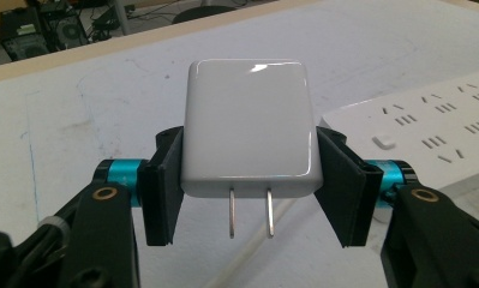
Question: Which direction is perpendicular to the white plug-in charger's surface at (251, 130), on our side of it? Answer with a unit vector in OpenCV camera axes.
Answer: (0.03, -0.43, -0.90)

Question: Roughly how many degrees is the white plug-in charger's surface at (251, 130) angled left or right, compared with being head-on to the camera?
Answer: Right by 5 degrees

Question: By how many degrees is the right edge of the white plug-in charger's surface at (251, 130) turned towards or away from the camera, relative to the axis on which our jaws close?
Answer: Towards by 1 degree

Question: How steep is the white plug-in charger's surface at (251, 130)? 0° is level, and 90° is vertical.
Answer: 18 degrees

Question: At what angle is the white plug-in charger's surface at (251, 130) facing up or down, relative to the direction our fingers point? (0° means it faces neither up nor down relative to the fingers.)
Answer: Up by 44 degrees

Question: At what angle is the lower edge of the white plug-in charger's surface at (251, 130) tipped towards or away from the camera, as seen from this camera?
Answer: Towards by 28 degrees

